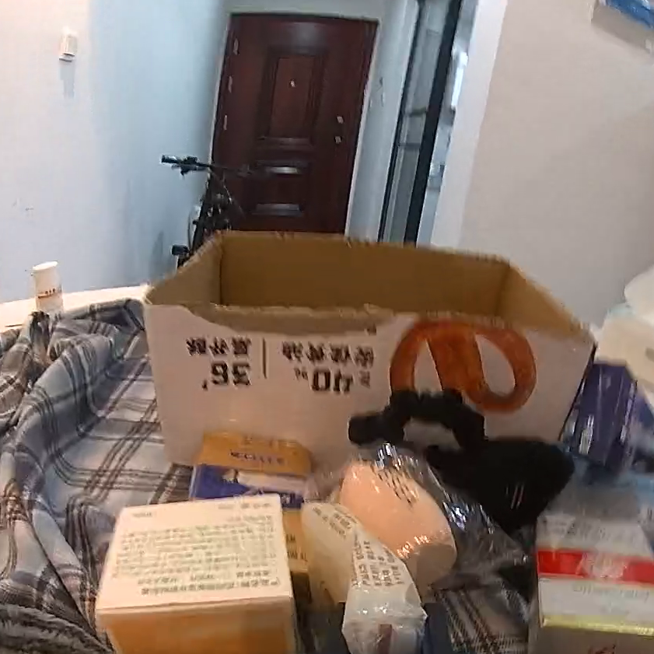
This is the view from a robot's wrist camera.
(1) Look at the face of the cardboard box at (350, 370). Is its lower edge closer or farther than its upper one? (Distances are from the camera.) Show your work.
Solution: Normal (right, down, forward): x=-0.08, y=0.35, z=-0.93
Result: Farther.
